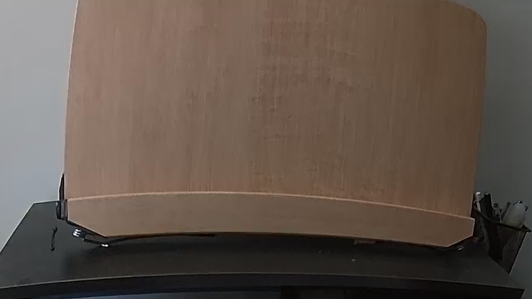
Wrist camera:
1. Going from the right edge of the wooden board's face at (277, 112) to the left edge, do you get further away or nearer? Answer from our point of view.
nearer
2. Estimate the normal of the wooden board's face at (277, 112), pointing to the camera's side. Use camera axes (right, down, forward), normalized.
x=0.22, y=-0.05, z=-0.97
